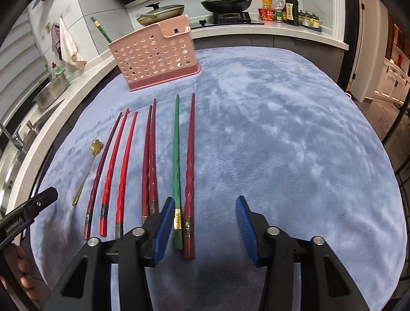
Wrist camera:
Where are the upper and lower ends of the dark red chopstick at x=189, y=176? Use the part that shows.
x=193, y=93 and x=188, y=259

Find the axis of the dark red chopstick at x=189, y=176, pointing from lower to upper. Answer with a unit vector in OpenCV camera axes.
x=-0.02, y=-0.80, z=0.60

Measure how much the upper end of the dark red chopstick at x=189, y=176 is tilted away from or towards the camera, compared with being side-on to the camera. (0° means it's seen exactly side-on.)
Away by 40 deg.

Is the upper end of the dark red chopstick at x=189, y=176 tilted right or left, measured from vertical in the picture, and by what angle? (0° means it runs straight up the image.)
Right by 2 deg.

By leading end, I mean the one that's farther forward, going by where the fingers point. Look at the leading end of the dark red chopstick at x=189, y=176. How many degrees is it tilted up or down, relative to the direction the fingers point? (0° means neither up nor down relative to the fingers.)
Up by 40 deg.

